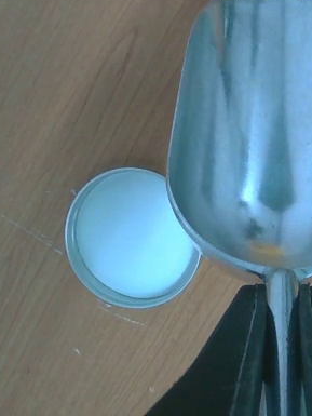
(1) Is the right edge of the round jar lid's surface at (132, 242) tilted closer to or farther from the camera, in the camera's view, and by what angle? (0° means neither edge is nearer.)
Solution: 24° closer
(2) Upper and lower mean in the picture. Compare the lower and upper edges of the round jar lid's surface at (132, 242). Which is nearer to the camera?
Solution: upper
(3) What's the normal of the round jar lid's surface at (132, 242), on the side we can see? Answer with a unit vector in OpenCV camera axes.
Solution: (-0.36, 0.21, -0.91)
